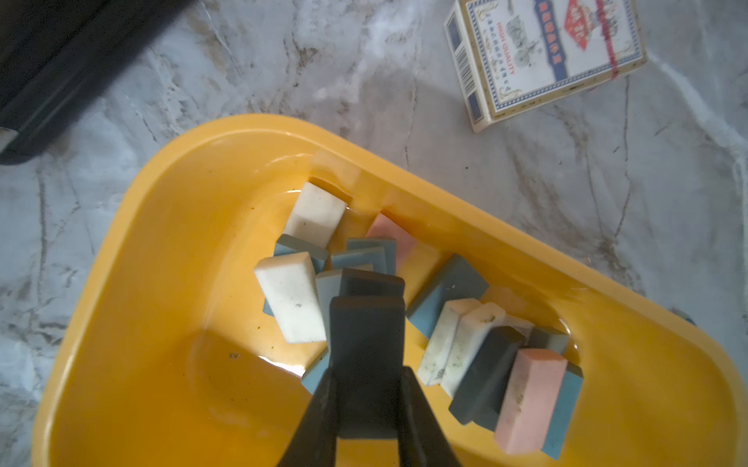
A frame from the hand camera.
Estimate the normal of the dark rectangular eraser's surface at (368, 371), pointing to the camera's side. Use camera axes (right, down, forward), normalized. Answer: (0.03, 0.14, -0.99)
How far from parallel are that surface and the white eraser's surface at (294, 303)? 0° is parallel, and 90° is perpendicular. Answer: 18 deg.
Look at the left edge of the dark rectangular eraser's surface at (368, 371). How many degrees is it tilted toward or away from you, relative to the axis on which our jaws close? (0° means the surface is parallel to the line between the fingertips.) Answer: Toward by 1 deg.
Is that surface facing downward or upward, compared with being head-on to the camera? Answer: Down.
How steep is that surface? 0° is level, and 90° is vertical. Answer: 5 deg.
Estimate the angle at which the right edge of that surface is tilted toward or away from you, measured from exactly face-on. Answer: 0 deg.
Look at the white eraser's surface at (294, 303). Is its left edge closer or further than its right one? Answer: Further.
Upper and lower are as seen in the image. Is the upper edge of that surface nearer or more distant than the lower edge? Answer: Nearer.
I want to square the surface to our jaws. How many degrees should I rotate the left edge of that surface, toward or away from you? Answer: Turn it toward me by 6 deg.
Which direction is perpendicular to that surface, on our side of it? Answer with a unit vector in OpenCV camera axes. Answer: (-0.09, 0.42, -0.90)
